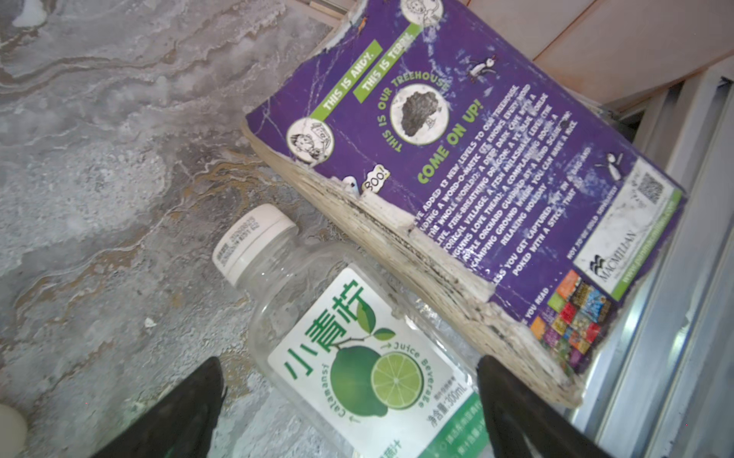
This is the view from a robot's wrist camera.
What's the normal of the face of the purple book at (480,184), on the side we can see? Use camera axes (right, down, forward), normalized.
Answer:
(0.12, -0.10, -0.99)
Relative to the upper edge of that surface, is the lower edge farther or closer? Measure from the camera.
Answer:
Closer.
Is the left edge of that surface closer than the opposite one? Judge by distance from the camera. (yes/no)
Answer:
Yes.
